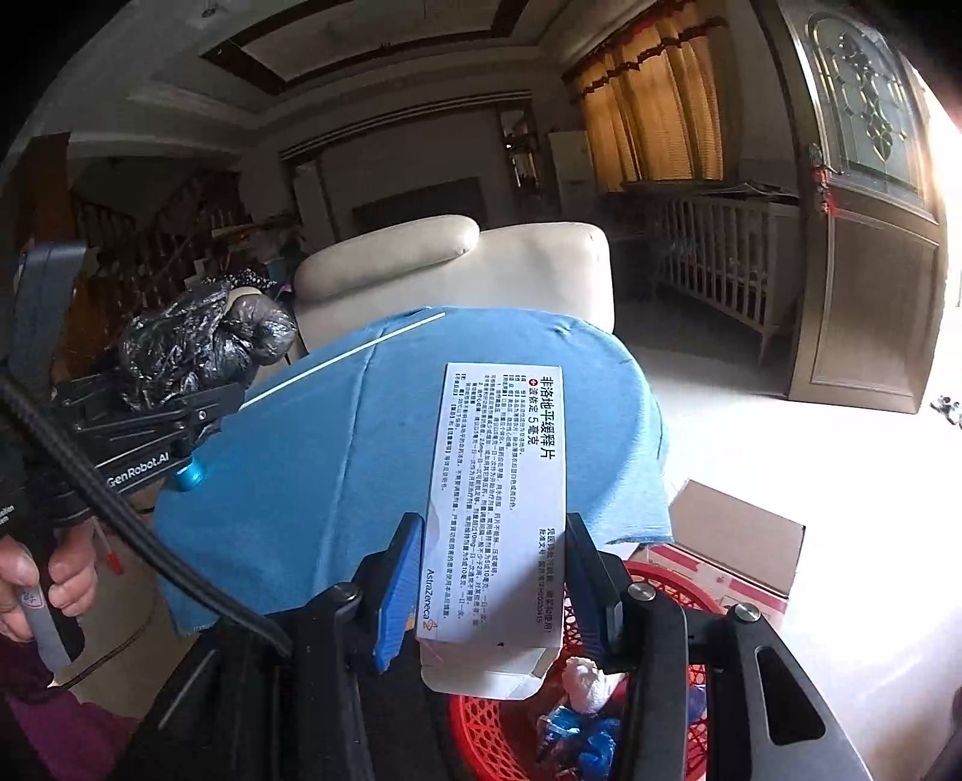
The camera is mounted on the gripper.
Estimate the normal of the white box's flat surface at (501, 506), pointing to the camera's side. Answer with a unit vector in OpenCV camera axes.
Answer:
[-0.12, -0.56, -0.82]
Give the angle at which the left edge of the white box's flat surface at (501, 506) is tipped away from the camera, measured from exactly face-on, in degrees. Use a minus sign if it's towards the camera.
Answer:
4
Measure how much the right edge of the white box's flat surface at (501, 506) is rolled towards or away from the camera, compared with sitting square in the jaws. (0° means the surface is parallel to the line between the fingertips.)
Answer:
Towards by 6°.
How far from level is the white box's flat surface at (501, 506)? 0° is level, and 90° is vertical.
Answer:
27°.
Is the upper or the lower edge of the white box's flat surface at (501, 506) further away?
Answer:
Upper.
